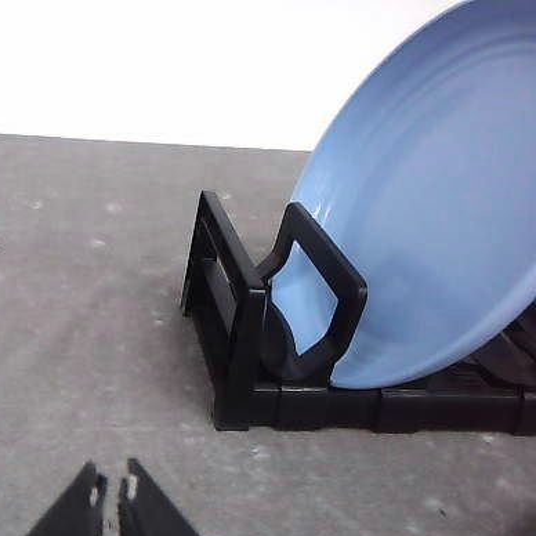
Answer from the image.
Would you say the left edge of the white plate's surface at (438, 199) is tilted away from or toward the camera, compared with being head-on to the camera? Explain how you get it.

Normal (right, down, forward): (-0.84, -0.33, -0.43)
Result: Away

